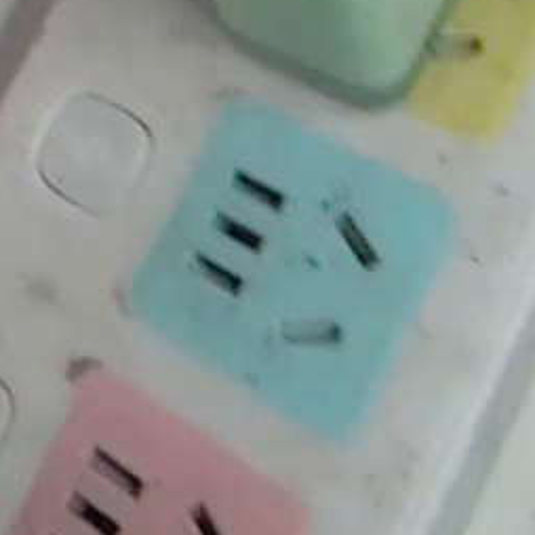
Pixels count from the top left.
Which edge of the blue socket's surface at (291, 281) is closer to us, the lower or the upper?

Lower

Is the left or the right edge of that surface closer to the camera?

Right

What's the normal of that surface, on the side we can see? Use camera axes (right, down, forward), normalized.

x=-0.19, y=-0.21, z=-0.96

